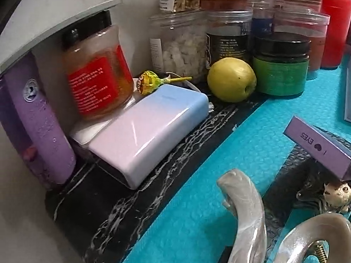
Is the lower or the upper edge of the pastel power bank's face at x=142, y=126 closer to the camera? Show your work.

Normal (right, down, forward): [-0.17, -0.75, -0.64]
Result: Lower.

